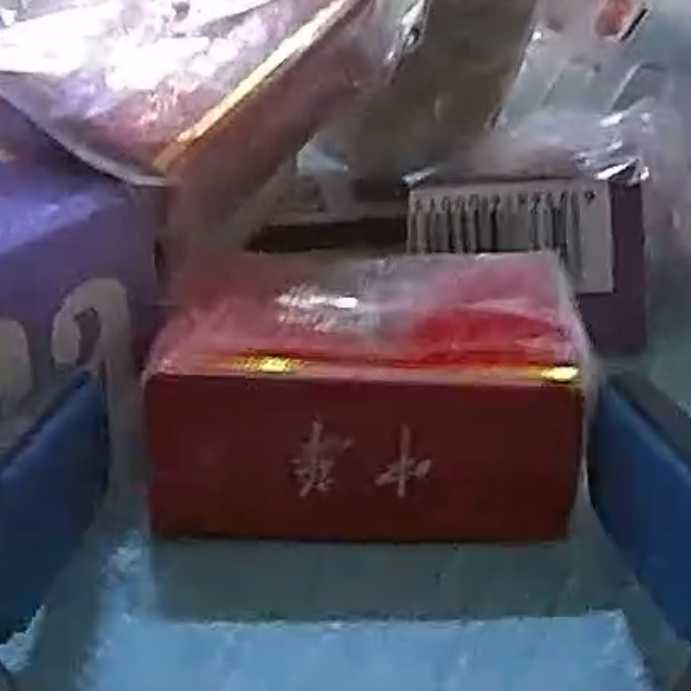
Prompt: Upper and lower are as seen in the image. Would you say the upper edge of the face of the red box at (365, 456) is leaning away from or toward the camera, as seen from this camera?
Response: Toward the camera.

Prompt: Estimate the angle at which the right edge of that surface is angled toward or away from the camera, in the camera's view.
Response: Toward the camera by 3°.

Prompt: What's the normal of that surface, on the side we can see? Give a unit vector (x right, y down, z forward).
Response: [-0.06, 0.42, -0.91]

